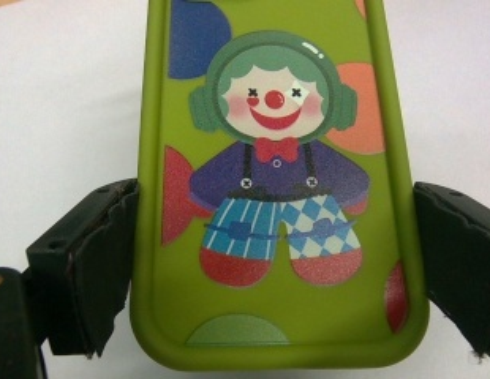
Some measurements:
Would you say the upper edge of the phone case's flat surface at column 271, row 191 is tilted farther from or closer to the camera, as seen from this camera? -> farther from the camera
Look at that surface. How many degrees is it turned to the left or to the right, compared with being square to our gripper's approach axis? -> 1 degree to the right
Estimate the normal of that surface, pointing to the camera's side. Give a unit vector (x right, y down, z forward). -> [0.03, -0.25, -0.97]
